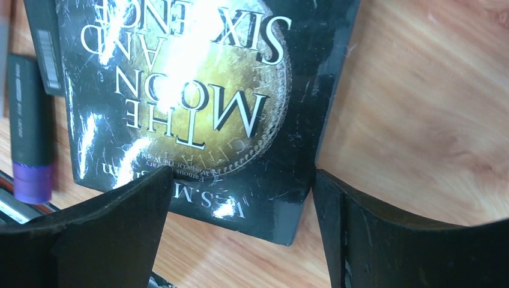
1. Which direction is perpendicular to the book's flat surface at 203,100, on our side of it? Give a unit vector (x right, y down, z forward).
[-0.18, 0.33, -0.92]
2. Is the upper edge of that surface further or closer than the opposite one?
Closer
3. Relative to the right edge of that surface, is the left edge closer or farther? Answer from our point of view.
Farther
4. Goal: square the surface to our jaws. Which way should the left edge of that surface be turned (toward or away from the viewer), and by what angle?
Turn it toward the viewer by 10°
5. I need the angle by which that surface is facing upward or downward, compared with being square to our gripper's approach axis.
Up by 31°
